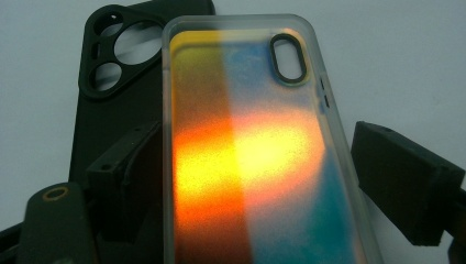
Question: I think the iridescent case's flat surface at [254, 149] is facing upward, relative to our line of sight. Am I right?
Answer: Yes

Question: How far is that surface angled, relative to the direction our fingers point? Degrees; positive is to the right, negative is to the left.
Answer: -1

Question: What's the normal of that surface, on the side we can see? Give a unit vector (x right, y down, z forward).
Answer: [-0.01, -0.32, -0.95]

